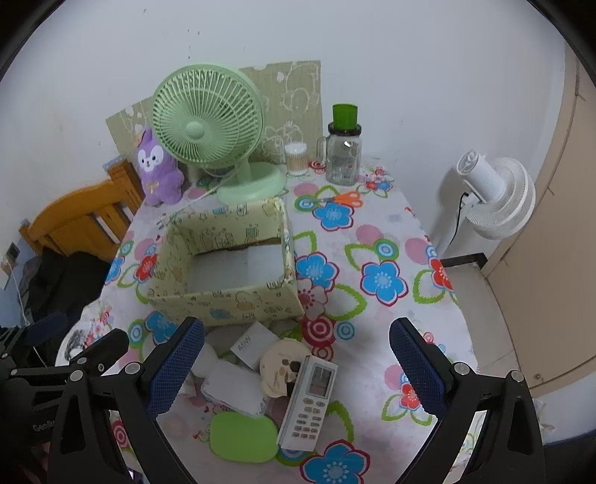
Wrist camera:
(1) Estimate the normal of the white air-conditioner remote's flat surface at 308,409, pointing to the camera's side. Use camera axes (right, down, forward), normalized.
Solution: (0.43, -0.48, -0.77)
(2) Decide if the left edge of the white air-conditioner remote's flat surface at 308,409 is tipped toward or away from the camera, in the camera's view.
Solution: toward
